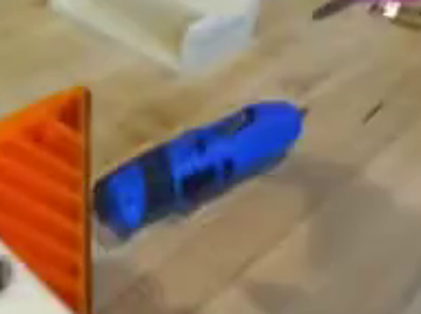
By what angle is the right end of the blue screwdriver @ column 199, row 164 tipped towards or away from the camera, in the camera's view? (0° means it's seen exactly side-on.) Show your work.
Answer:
Ends: right column 304, row 111; left column 97, row 217
Axis, left to right (right, down, forward): x=0.68, y=-0.36, z=0.64
Result: Away by 40°
